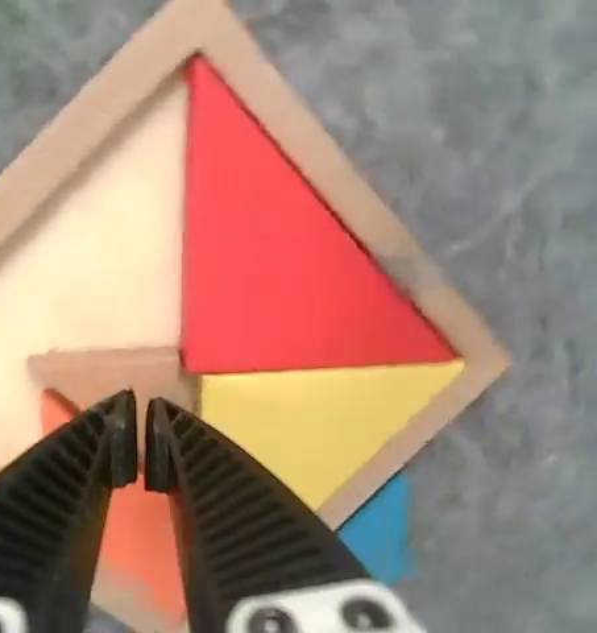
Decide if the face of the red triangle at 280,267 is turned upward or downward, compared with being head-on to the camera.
down
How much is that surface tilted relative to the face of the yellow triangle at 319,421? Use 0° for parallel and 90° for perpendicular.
3 degrees
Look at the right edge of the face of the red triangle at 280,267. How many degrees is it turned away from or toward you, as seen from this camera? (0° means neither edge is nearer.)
away by 19 degrees
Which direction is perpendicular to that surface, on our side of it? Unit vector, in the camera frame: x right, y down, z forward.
(0.35, 0.23, -0.91)
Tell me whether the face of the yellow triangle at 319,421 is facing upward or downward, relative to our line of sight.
down
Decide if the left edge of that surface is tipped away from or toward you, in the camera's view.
toward
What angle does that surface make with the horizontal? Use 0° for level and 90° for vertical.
2 degrees
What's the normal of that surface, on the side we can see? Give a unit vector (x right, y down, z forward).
(0.34, 0.27, -0.90)
